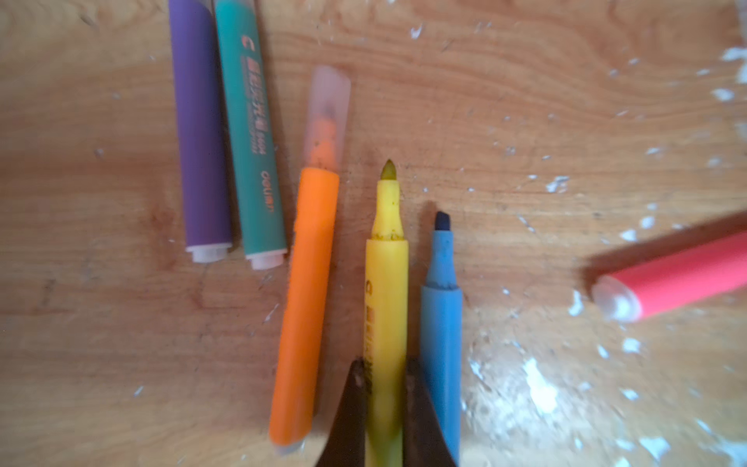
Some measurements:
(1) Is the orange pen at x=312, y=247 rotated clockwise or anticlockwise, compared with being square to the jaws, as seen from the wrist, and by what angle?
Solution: Clockwise by 8°.
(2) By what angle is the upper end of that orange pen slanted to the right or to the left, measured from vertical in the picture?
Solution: Right by 6°.
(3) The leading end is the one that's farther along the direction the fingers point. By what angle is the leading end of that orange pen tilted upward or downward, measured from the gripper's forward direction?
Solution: Up by 62°.
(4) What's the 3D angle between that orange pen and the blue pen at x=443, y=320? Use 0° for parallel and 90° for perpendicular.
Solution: 8°.
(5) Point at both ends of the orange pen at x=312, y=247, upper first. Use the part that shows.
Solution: x=332, y=68 and x=289, y=452
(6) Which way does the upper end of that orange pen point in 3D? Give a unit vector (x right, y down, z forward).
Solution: (0.11, -0.99, 0.00)
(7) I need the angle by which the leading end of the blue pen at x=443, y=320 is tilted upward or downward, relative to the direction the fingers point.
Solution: Up by 58°.
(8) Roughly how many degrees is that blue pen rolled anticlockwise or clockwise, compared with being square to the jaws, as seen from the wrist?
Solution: 0°.
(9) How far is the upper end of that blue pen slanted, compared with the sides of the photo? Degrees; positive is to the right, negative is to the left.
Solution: -2
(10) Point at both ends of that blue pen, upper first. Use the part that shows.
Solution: x=440, y=211 and x=447, y=462
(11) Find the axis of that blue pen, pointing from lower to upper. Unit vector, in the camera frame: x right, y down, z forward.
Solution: (-0.01, -1.00, 0.06)
